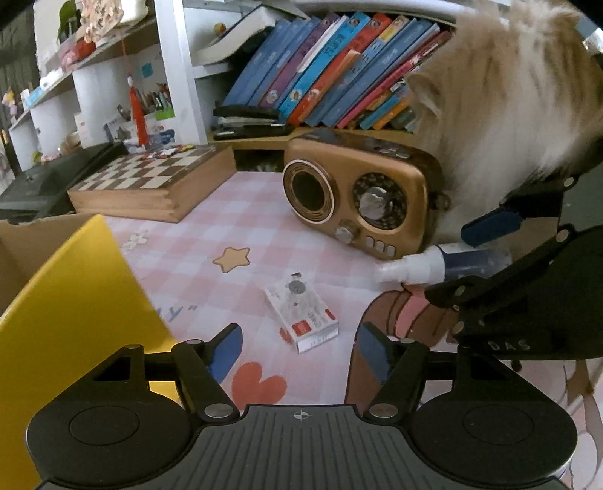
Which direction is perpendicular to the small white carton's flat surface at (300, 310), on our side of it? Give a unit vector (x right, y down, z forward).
(-0.11, -0.77, -0.63)

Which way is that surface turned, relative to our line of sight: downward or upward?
upward

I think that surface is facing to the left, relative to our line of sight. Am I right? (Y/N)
Y

